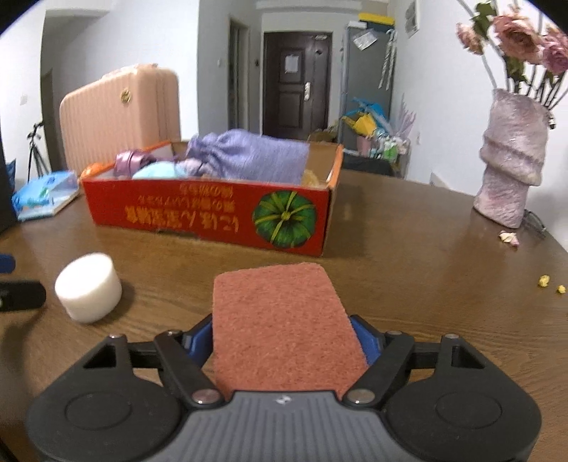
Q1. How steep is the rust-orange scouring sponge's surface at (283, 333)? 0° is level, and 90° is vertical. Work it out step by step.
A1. Normal (right, down, forward): [0.00, -0.84, -0.54]
Up: [0.03, -0.87, -0.49]
Result: 4 degrees

